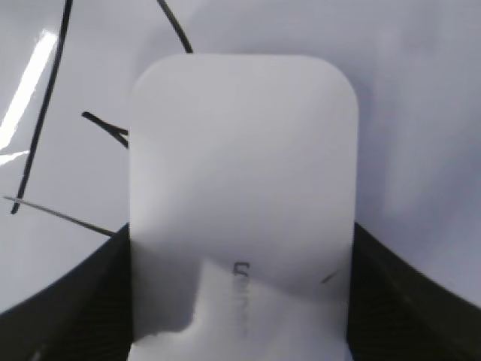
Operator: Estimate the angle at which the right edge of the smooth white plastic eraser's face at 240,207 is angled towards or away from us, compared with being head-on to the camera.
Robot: towards us by 2°
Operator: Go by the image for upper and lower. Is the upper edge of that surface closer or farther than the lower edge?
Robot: closer
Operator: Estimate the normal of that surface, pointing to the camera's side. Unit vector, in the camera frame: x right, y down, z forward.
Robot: (-0.03, 0.08, -1.00)
